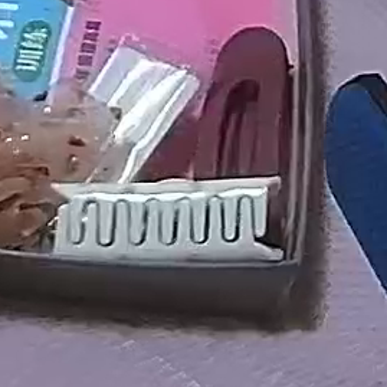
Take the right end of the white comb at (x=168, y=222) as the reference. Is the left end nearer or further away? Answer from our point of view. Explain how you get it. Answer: Ends: left (x=54, y=223); right (x=281, y=218)
Axis, right to left (right, down, forward): [-0.99, 0.02, 0.12]
Result: further away
